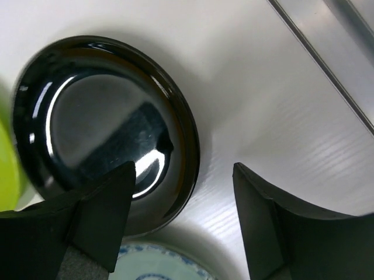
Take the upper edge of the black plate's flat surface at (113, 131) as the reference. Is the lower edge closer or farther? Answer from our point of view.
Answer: Farther.
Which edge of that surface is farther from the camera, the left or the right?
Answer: The left edge.
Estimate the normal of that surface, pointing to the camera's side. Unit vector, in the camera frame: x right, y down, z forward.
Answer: x=-0.26, y=0.27, z=-0.93
